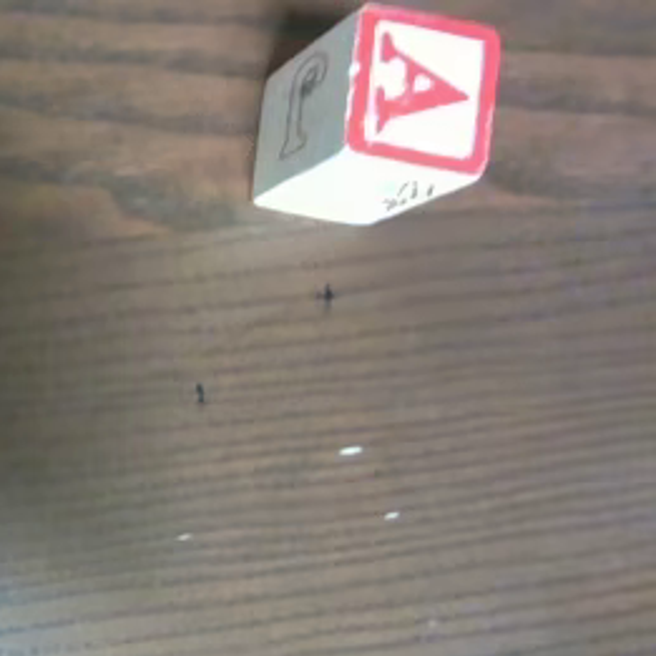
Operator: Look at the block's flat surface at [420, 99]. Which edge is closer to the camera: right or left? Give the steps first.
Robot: Normal (right, down, forward): [0.58, -0.12, -0.81]
Result: left
